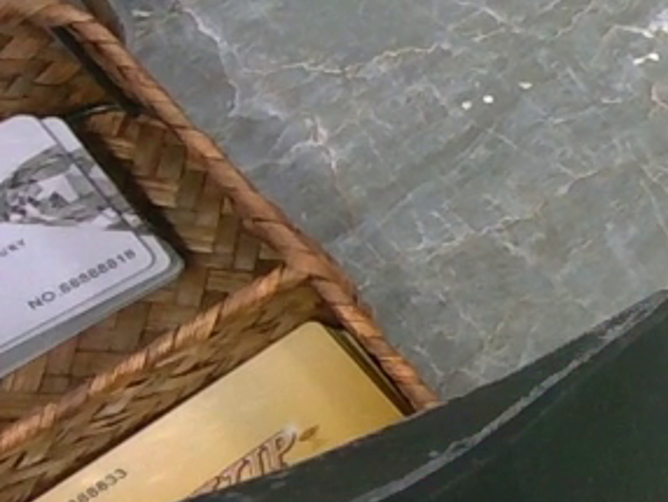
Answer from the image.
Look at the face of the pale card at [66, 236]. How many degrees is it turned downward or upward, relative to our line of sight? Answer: 15 degrees up
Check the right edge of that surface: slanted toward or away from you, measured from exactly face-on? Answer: toward
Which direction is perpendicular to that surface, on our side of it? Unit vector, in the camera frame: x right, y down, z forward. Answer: (-0.10, -0.24, -0.97)
